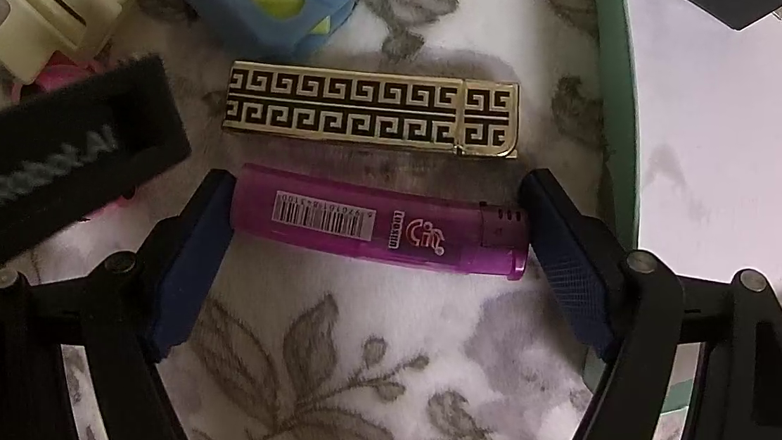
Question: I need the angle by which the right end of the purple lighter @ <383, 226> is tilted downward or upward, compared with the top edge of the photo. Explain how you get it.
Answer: Ends: right <534, 247>; left <234, 191>
Result: 11 degrees down

